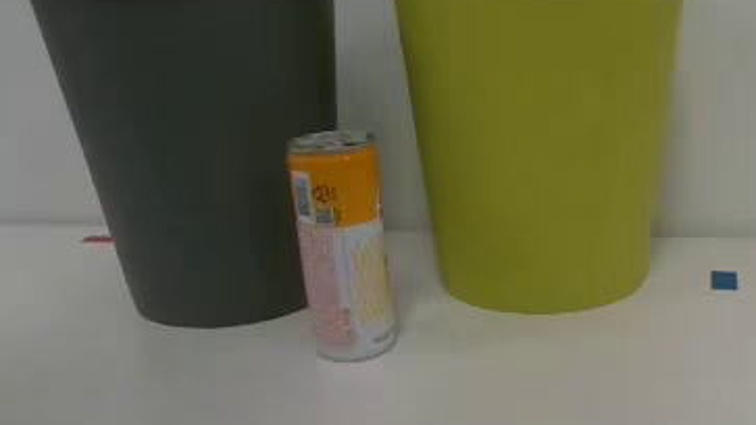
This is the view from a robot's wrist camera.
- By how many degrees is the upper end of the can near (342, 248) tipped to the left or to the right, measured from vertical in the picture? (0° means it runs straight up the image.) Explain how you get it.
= Ends: upper (325, 132); lower (358, 360)
Result: 8° left
